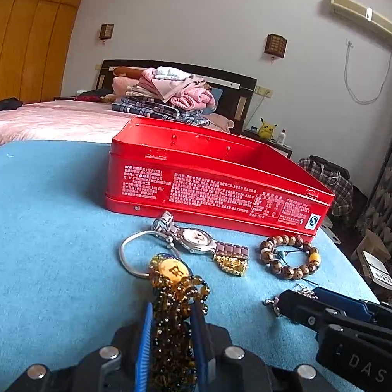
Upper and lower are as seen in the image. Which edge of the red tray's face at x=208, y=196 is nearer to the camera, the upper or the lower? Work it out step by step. Normal (right, down, forward): [0.13, 0.41, -0.90]
Result: upper
